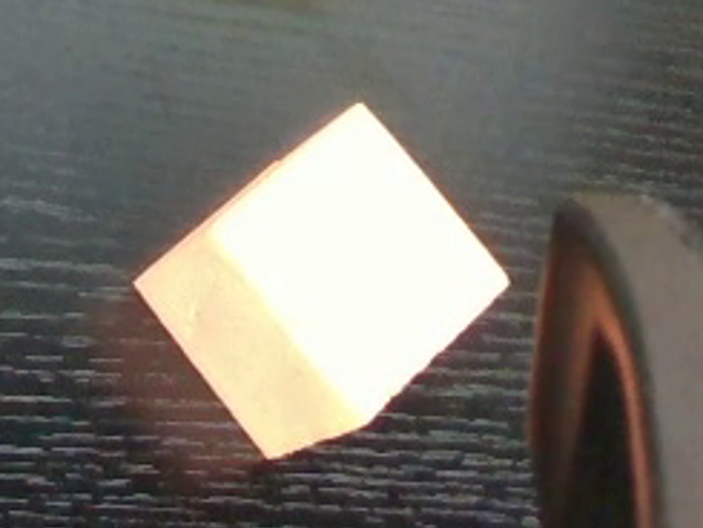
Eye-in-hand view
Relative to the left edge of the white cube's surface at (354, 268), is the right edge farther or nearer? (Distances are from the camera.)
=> farther
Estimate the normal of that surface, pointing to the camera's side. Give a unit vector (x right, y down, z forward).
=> (0.43, -0.27, -0.86)
